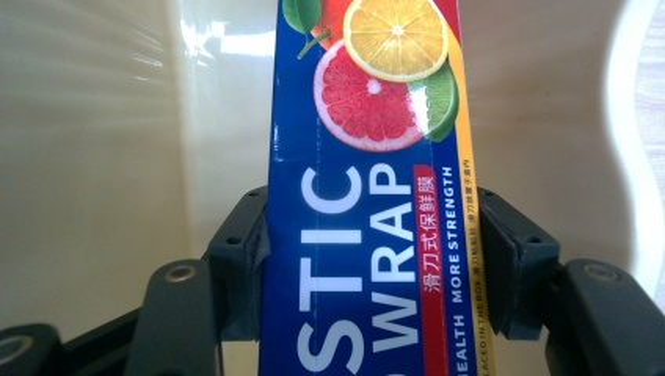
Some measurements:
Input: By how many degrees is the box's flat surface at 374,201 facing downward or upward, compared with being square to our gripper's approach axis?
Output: 28 degrees upward
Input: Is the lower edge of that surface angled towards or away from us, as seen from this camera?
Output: towards us
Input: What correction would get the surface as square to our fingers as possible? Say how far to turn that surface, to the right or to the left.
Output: 0 degrees
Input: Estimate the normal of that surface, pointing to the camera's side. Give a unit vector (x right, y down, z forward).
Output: x=0.00, y=-0.18, z=-0.98
